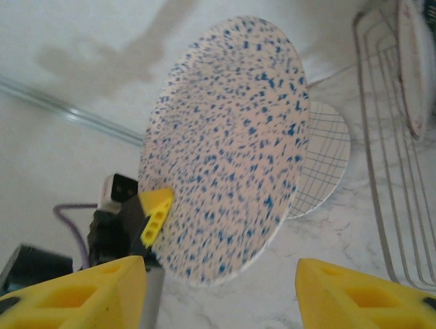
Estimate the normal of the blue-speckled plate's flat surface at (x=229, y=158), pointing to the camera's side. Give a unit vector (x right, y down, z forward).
(-0.77, -0.18, -0.61)
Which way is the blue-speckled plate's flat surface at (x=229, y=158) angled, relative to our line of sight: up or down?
Up.
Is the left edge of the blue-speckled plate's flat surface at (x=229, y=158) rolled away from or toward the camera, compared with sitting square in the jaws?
Away from the camera.
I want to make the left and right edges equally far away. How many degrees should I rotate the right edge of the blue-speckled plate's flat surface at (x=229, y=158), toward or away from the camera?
Turn it 50 degrees away from the camera.
